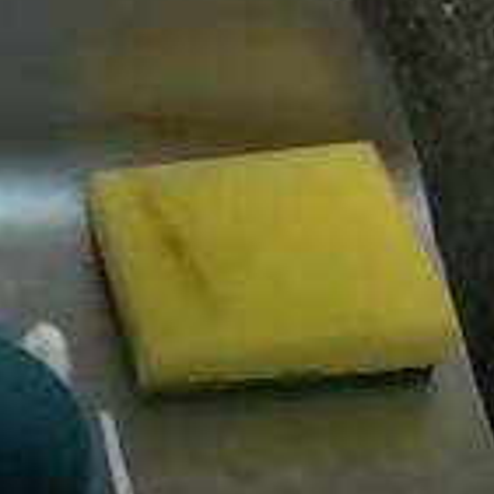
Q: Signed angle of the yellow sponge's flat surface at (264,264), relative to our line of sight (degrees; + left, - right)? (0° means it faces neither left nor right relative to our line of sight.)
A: -12
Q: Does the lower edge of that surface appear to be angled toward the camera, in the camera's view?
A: Yes
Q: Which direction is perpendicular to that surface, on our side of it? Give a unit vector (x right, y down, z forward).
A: x=0.17, y=-0.55, z=-0.82
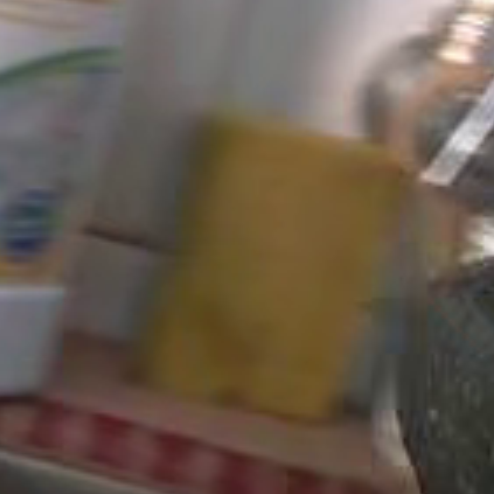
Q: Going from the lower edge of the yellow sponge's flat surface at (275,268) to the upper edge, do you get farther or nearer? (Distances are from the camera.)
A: Nearer
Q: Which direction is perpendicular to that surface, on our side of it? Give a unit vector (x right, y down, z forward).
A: x=0.17, y=0.26, z=-0.95
